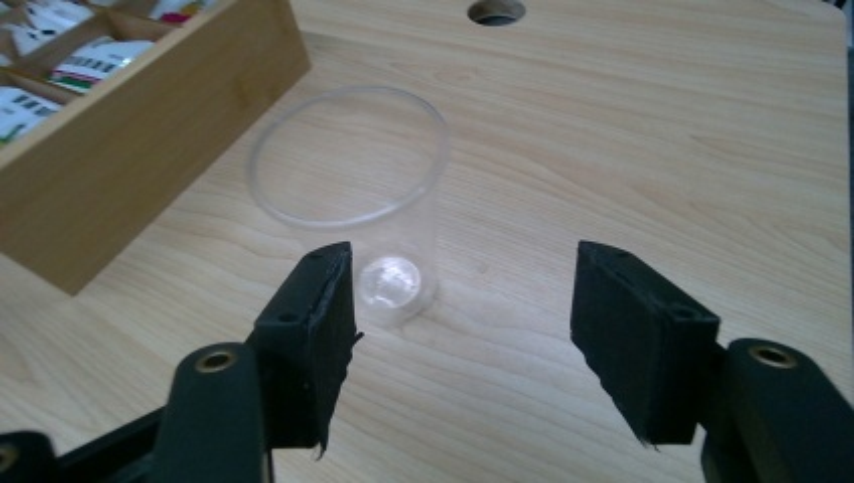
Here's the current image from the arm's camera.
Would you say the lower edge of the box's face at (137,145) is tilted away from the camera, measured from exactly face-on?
yes
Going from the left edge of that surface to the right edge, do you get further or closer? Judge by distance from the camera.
further
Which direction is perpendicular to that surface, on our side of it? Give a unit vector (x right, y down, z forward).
(0.89, 0.32, -0.33)
